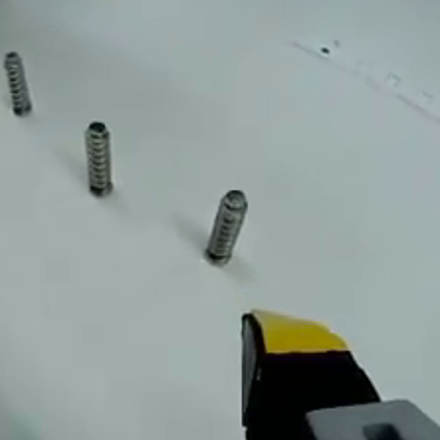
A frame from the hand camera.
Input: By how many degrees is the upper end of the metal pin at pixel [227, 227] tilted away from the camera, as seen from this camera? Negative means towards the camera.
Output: -52
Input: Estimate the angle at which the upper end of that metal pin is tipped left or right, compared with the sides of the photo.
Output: right by 18°
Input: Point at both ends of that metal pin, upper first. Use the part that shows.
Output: [238, 190] and [214, 263]
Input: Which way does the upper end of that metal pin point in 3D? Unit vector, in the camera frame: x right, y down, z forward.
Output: [0.17, -0.61, -0.78]
